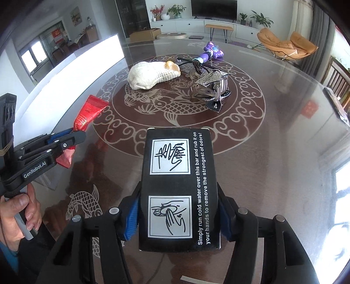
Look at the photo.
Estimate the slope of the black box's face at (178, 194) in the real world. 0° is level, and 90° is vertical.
5 degrees.
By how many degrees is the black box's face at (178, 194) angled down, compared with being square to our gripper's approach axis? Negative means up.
-43
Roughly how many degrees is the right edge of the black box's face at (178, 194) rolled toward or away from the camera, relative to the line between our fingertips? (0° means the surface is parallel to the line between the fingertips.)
Toward the camera by 1 degree.
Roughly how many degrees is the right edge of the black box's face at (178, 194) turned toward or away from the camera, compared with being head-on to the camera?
0 degrees.
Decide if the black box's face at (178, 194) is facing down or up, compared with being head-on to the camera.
Up.
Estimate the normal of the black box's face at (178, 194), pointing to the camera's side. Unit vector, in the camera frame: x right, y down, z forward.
(-0.02, -0.51, -0.86)
